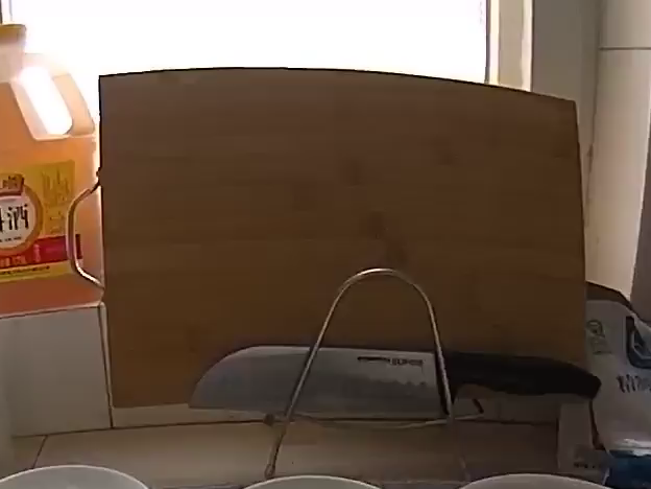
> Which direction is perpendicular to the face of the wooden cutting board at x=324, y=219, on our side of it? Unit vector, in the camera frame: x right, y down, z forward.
x=0.18, y=-0.14, z=-0.97
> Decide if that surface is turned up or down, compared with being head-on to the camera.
up
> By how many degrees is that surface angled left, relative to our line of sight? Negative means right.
-11
